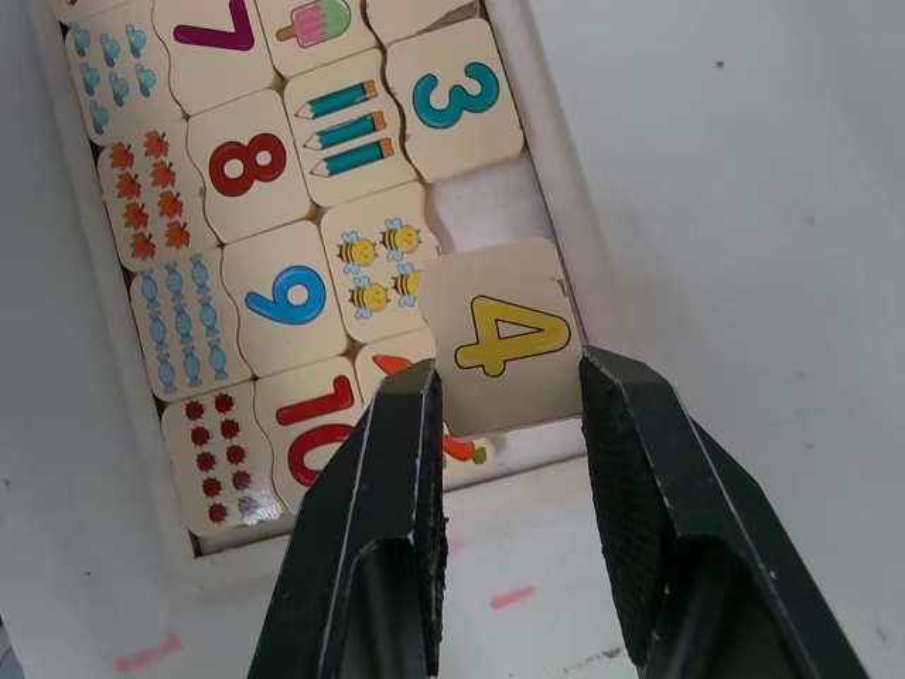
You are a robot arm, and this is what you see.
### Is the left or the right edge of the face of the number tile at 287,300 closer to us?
the right edge

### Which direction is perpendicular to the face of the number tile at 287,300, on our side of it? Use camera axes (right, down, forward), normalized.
x=-0.14, y=0.01, z=-0.99

